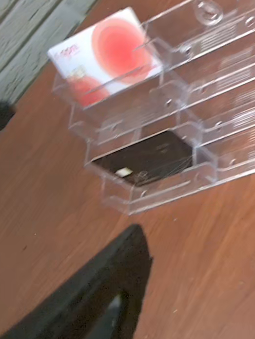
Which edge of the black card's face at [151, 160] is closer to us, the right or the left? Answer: The right edge
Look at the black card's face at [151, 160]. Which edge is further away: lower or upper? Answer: The lower edge
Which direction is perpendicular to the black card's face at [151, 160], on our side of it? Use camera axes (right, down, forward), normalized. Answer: x=-0.22, y=0.86, z=-0.47
